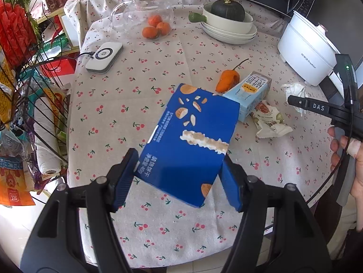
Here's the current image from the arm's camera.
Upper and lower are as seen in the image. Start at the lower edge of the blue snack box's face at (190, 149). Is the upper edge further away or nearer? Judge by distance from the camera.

further away

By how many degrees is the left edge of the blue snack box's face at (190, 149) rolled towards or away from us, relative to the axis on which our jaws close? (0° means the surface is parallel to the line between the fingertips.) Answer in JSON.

{"direction": "away", "degrees": 4}

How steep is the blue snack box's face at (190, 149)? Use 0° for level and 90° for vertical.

10 deg

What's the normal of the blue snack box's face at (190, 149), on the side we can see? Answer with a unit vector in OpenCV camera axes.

(-0.02, -0.25, -0.97)

